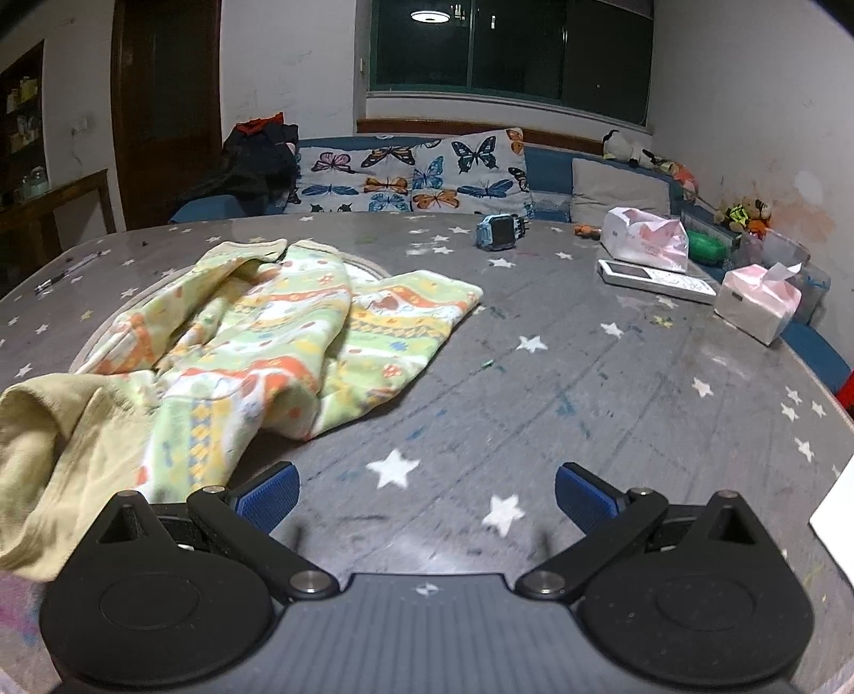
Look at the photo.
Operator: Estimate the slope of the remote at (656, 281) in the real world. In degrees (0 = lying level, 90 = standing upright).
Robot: 1 deg
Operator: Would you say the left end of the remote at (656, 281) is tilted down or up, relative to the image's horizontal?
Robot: up
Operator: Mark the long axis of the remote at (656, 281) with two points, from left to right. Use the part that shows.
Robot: (595, 269) and (716, 294)
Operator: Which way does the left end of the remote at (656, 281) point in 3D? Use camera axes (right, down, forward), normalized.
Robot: (-0.99, -0.11, 0.11)
